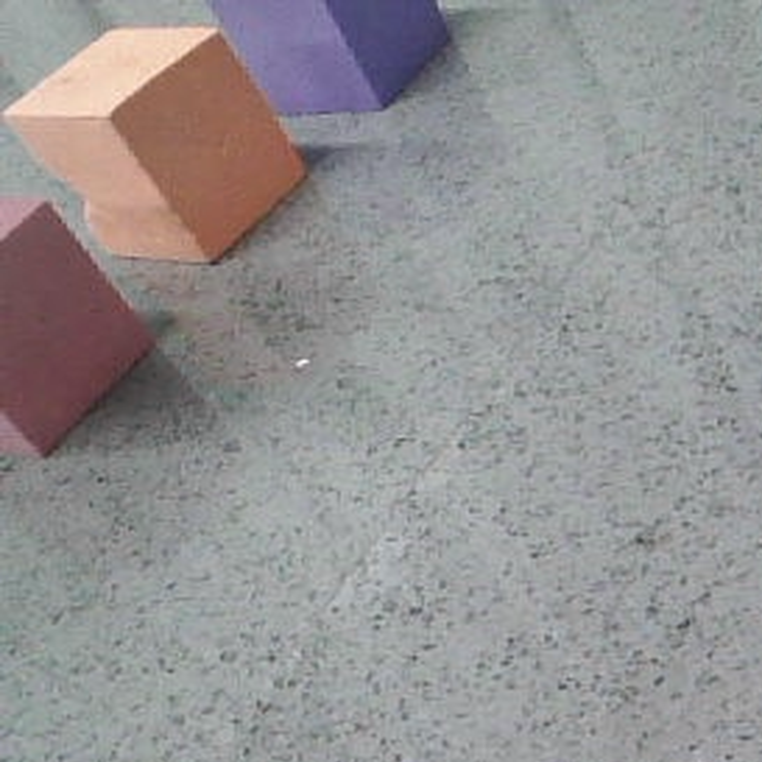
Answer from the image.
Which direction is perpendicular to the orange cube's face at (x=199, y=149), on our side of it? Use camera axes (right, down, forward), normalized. [0.66, 0.09, -0.74]
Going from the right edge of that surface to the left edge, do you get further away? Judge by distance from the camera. No.
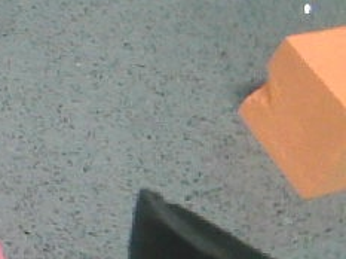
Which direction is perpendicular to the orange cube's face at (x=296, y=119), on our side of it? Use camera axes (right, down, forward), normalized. [-0.85, 0.22, -0.47]
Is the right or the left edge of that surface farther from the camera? Left.
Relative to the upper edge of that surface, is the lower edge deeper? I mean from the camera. Yes.
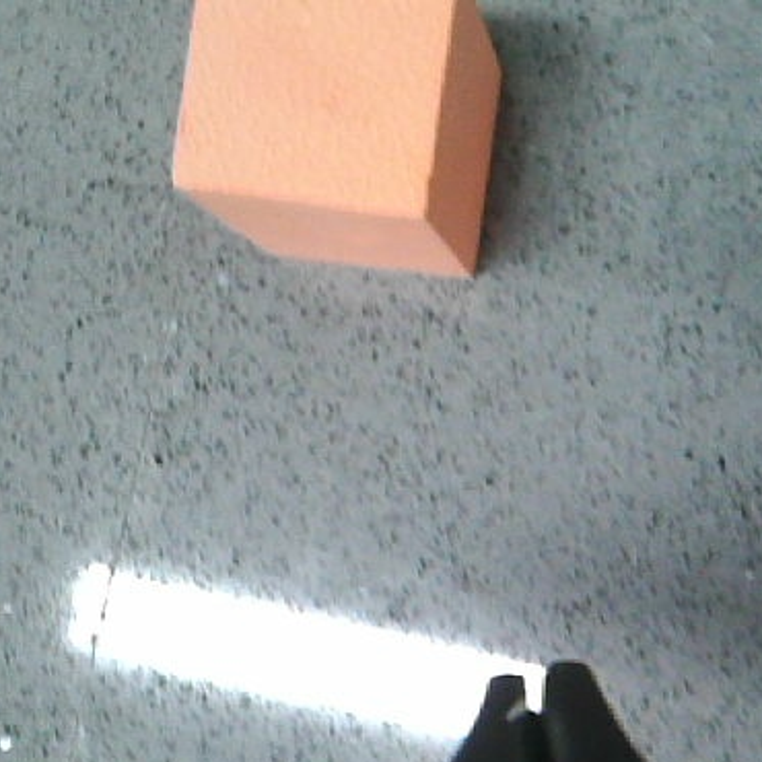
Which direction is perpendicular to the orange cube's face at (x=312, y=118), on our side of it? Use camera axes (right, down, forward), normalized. [-0.25, -0.12, -0.96]
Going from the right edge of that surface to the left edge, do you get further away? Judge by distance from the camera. Yes.
